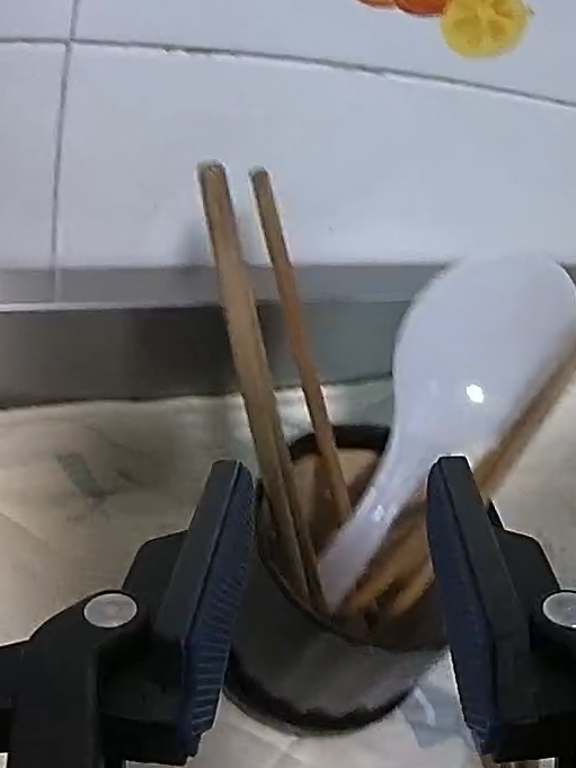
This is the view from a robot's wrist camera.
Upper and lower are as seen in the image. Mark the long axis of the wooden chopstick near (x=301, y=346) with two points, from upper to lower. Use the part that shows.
(x=258, y=168) and (x=345, y=523)

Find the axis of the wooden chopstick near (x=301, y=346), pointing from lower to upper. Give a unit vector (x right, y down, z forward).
(-0.24, -0.95, -0.21)

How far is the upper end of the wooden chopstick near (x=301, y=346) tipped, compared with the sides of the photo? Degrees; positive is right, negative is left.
-14

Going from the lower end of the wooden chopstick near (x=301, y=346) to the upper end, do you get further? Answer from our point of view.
no

